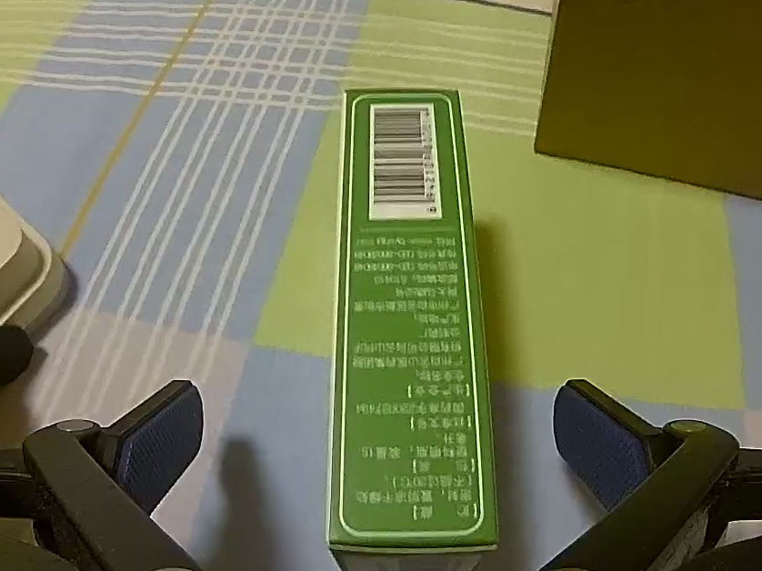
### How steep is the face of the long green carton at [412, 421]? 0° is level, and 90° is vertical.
4 degrees

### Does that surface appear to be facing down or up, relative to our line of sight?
up

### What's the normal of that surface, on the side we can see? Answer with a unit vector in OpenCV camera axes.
x=-0.03, y=-0.55, z=-0.84

